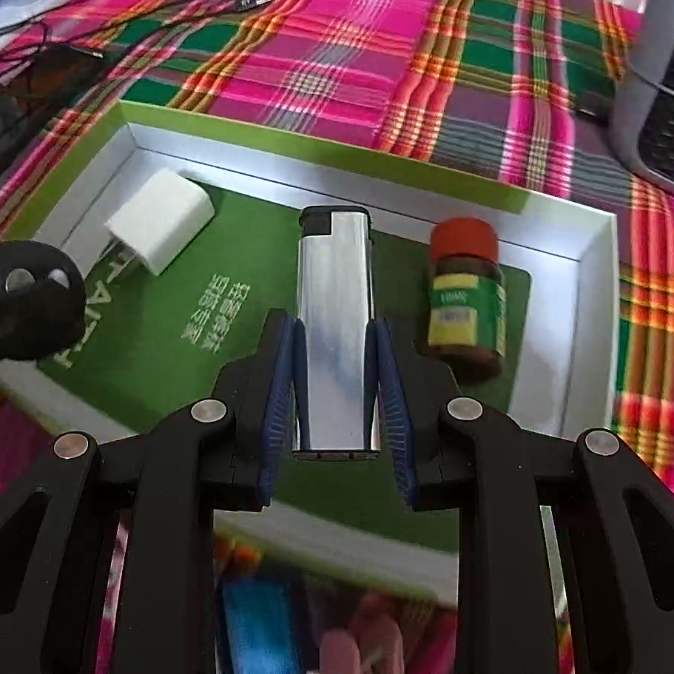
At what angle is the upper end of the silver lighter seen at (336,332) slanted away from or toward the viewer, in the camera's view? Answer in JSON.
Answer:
{"direction": "away", "degrees": 18}
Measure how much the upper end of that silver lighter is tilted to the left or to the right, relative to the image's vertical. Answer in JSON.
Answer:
{"direction": "left", "degrees": 1}
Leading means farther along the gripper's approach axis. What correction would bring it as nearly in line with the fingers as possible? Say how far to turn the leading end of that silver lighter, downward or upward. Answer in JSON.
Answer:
{"turn": "down", "degrees": 43}
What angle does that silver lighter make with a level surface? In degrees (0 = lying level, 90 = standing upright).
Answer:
6 deg
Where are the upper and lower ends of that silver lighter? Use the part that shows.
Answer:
(334,205) and (339,459)
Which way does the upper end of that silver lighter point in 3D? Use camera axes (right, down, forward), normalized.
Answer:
[-0.02, -0.96, 0.27]
